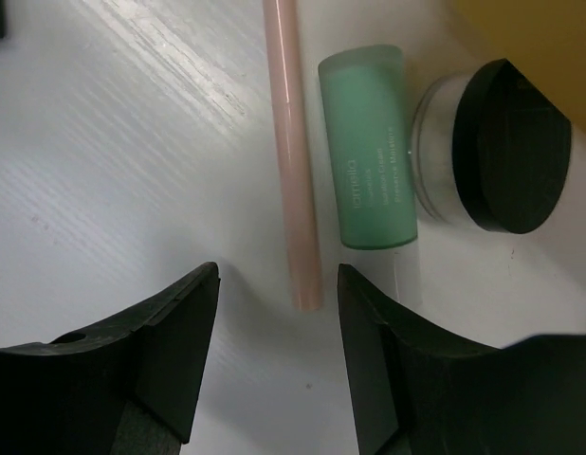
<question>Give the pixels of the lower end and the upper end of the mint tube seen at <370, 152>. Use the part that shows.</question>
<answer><381, 249> and <357, 48></answer>
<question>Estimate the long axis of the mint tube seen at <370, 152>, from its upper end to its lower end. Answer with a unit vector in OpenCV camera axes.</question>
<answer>(0.14, 0.98, 0.13)</answer>
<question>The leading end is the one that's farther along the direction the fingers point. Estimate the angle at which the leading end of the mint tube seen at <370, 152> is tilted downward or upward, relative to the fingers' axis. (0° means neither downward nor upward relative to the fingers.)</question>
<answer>47° up</answer>
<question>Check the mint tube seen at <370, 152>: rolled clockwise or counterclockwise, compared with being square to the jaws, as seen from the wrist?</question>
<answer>CCW</answer>
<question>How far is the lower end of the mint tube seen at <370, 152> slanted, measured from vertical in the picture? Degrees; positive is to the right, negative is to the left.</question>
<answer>7</answer>
